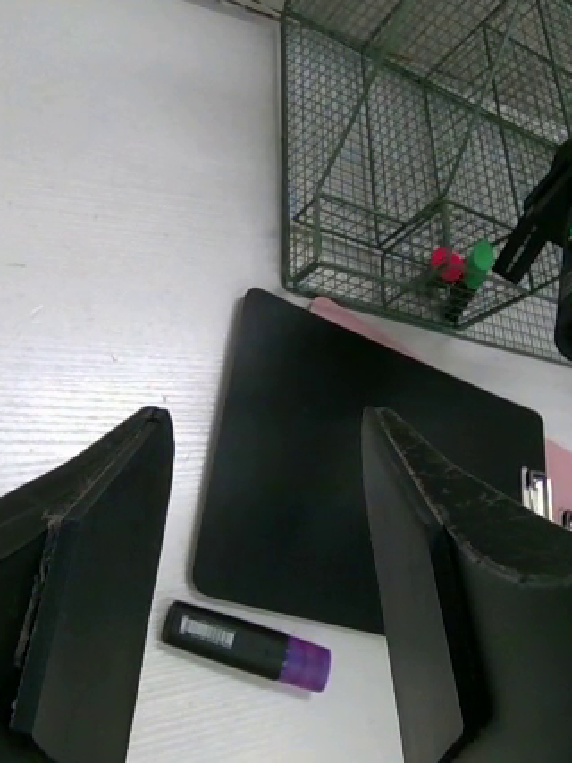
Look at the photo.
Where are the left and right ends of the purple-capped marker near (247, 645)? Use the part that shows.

(166, 619) and (329, 672)

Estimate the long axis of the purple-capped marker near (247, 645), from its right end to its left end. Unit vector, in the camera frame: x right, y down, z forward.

x=-0.87, y=-0.40, z=-0.30

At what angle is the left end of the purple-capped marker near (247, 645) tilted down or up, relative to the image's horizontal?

up by 18 deg

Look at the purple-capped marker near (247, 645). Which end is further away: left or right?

the right end

